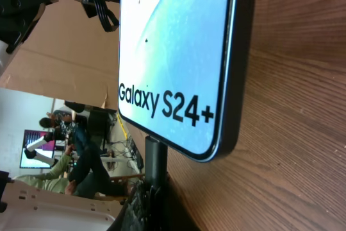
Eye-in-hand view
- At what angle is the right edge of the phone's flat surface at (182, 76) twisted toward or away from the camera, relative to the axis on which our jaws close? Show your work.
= Normal (right, down, forward): x=-0.73, y=0.01, z=-0.68
Line between the fingertips: x=1.00, y=0.01, z=0.06
Result: toward by 50°
